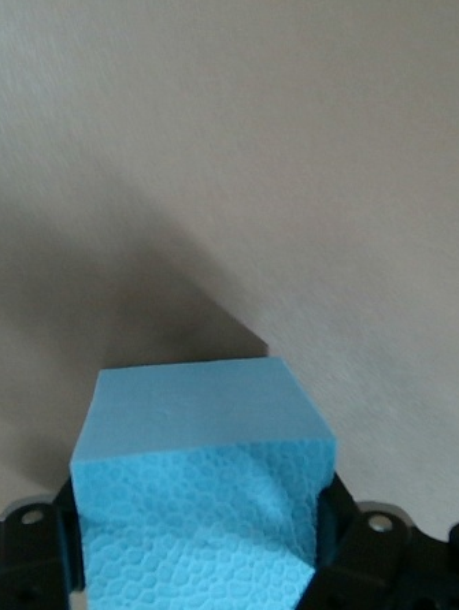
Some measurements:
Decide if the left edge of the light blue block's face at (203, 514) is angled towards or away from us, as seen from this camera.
Towards
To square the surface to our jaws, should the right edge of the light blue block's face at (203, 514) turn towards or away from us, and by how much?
Turn it towards us by 13°
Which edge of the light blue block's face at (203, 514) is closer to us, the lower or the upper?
Upper
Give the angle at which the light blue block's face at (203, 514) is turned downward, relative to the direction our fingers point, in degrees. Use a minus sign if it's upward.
6
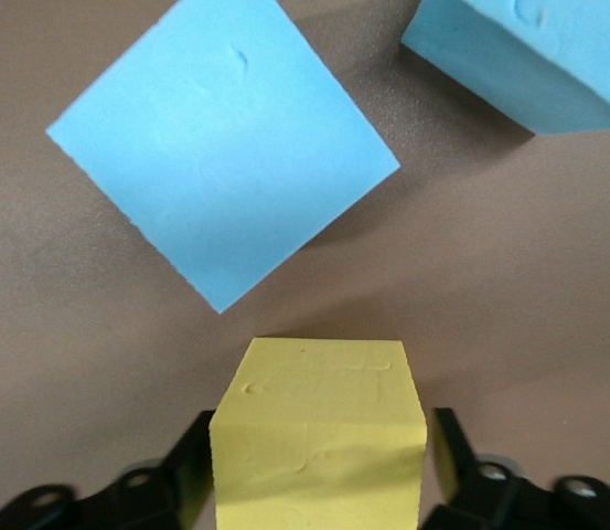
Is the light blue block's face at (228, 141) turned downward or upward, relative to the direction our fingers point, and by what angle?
Down by 8°
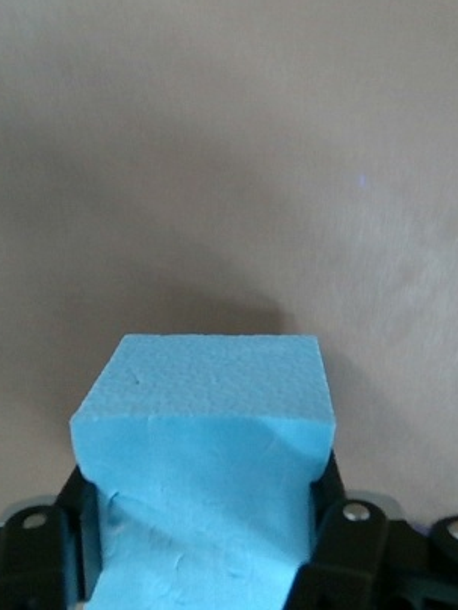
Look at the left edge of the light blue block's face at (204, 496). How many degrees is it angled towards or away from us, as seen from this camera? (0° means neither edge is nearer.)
Away by 4°
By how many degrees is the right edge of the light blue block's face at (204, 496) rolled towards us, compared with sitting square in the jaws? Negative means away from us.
1
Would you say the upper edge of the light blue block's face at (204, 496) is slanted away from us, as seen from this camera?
No
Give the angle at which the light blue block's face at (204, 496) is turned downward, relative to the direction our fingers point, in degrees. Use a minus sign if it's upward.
2
